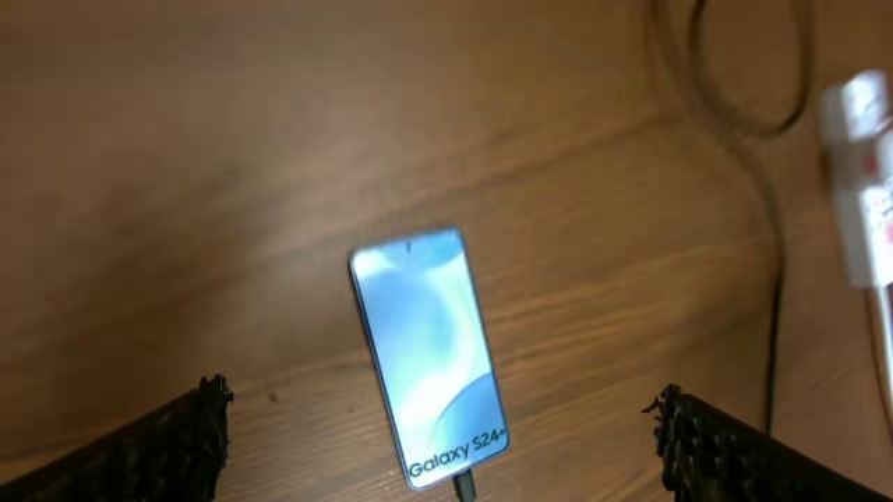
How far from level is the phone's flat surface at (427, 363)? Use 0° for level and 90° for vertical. 2 degrees.
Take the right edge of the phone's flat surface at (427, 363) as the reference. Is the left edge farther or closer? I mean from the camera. Closer.
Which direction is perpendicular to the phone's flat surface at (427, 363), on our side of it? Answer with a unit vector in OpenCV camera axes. [0.34, 0.02, -0.94]
